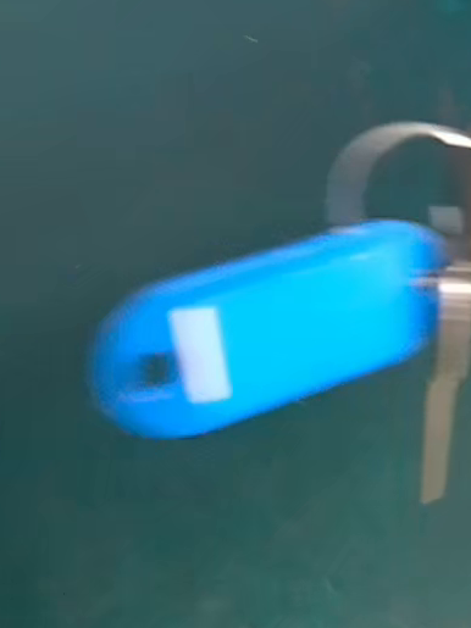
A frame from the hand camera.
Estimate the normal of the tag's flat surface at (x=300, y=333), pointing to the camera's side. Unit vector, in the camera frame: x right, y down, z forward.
[0.10, 0.29, -0.95]

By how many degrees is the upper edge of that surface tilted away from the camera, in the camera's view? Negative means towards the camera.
-19

